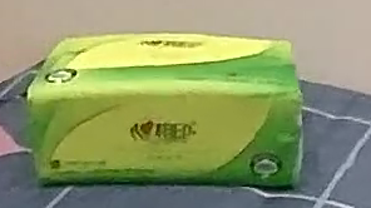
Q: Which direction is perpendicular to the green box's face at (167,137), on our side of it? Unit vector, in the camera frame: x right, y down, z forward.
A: x=-0.06, y=0.34, z=-0.94
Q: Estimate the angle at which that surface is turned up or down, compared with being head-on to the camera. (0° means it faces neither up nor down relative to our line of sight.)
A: down by 22 deg
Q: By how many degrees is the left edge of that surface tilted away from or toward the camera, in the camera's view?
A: away by 5 deg
